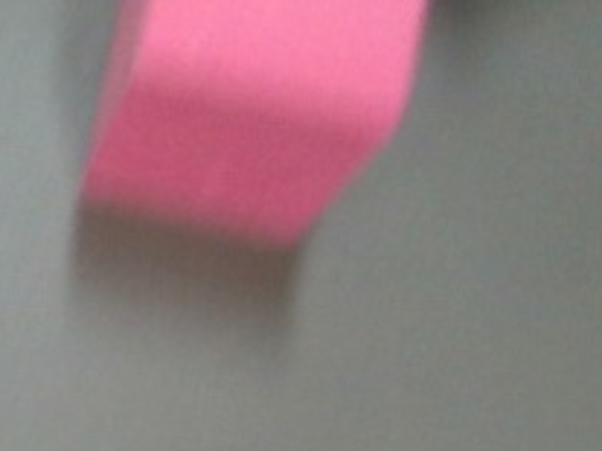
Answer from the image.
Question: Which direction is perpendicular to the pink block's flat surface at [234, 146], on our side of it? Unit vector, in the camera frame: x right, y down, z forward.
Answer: [-0.13, 0.89, -0.44]

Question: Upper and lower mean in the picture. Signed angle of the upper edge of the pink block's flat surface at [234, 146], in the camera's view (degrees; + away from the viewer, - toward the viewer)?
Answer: -60

